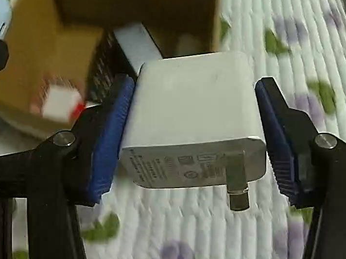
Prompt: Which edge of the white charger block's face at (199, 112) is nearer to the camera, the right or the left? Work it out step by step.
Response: Normal (right, down, forward): x=-0.17, y=-0.62, z=-0.77
Result: right

